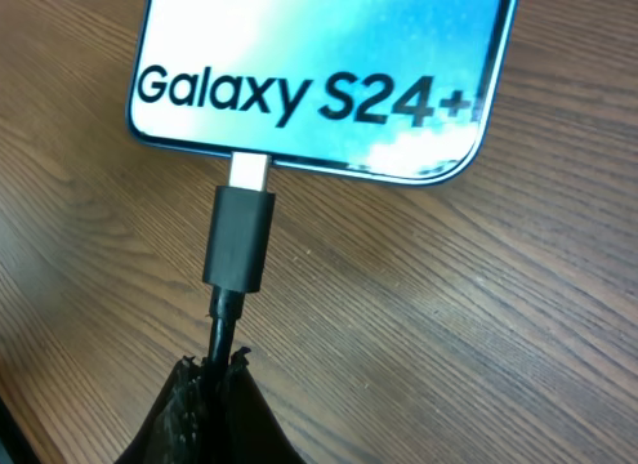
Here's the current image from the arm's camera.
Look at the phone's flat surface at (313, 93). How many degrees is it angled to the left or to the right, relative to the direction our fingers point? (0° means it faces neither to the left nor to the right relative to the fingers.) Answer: Left by 19°
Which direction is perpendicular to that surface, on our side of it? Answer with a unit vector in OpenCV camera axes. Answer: (-0.08, -0.02, -1.00)
